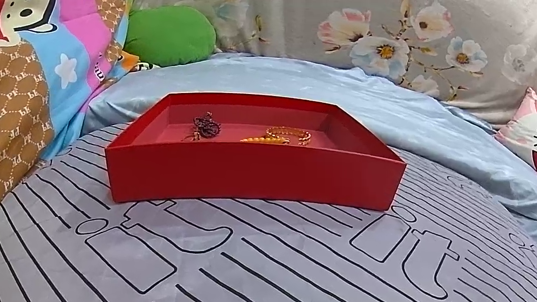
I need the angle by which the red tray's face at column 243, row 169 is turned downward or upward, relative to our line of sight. Downward by 26°
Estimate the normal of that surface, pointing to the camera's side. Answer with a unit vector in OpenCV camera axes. (0.07, 0.39, -0.92)
